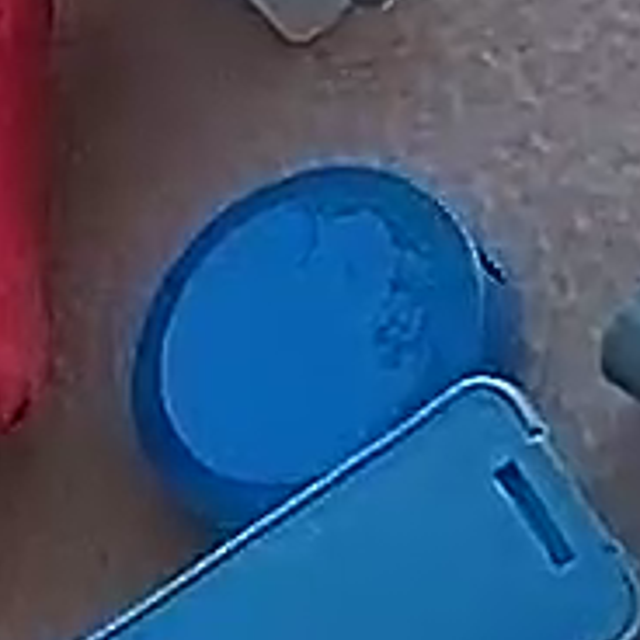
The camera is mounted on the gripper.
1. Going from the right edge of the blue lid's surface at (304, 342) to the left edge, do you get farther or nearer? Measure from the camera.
Farther
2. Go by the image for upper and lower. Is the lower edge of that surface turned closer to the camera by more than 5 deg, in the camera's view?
Yes
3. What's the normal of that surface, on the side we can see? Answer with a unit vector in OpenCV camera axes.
(-0.46, -0.42, -0.78)
